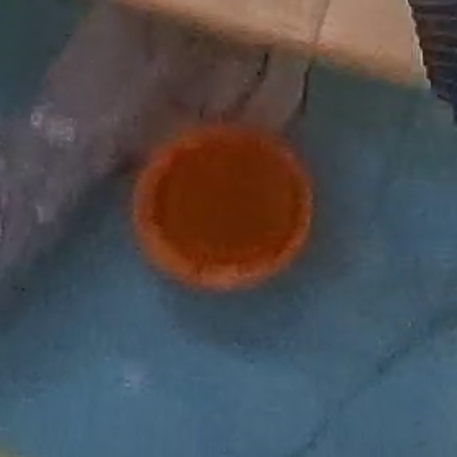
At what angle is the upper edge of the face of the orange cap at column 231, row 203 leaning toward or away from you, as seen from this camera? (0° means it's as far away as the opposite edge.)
toward me by 4°

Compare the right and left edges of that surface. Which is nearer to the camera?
the right edge

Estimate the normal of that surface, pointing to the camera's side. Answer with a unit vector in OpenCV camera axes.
[-0.20, 0.09, -0.98]

